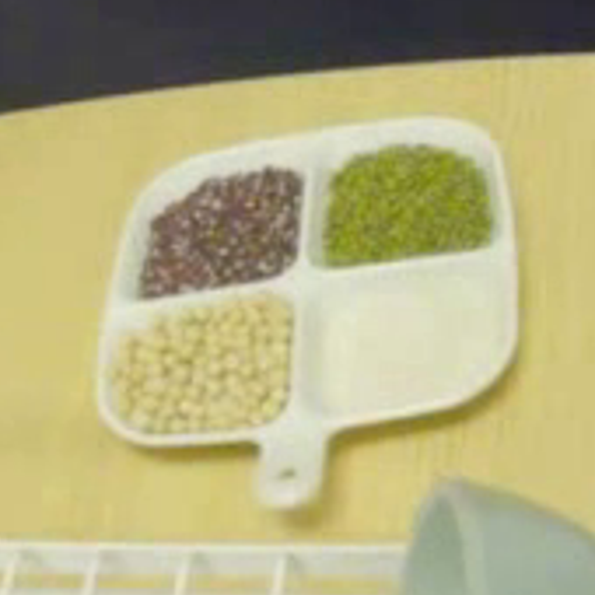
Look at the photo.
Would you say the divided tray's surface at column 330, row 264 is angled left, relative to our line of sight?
yes
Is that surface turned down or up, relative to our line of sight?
up
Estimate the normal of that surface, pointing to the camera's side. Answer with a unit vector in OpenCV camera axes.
[-0.25, -0.66, -0.71]
